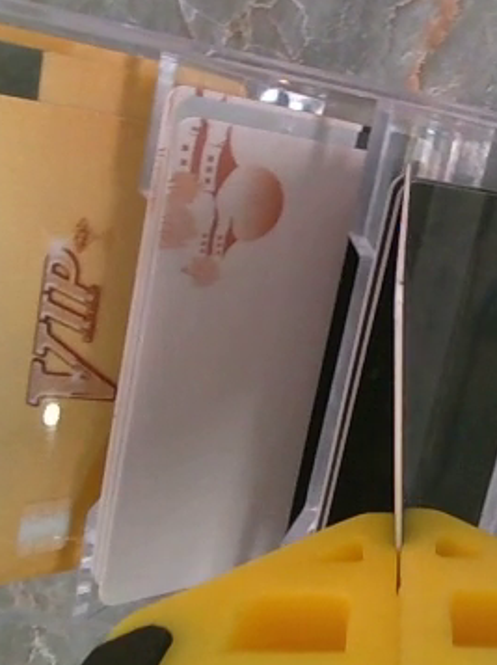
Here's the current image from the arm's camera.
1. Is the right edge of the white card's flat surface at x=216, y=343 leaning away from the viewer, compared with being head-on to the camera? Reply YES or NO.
YES
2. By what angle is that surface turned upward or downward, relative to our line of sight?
down by 21 deg
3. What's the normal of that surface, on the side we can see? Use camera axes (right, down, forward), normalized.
(0.34, 0.33, -0.88)
